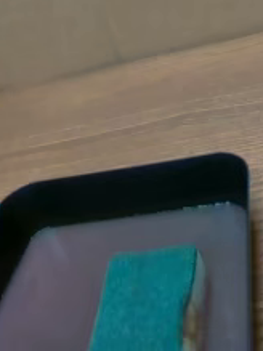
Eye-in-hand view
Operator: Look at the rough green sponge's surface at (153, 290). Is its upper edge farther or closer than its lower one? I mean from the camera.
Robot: farther
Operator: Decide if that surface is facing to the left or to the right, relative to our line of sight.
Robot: left
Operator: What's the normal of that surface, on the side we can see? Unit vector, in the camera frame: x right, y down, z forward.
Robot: [-0.32, -0.77, -0.56]
